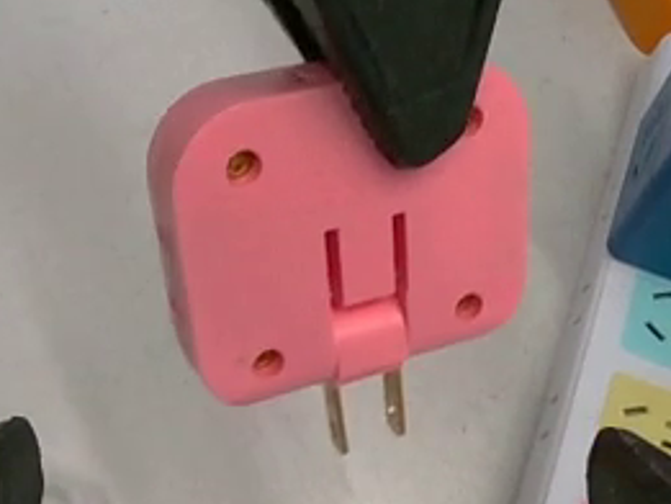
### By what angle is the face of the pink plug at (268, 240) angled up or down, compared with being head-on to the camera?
down by 23°

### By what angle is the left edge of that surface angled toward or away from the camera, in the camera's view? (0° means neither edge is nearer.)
toward by 21°

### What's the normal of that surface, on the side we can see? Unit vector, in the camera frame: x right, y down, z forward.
x=0.39, y=0.37, z=-0.84

